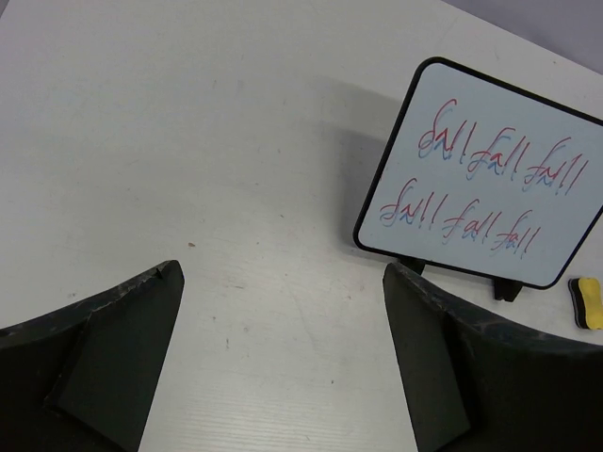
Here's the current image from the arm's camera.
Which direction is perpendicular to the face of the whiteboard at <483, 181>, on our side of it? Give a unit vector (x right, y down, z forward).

(0.16, 0.40, -0.90)

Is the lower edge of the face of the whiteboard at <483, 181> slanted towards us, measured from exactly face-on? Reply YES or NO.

NO

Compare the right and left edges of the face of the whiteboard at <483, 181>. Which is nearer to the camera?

The left edge

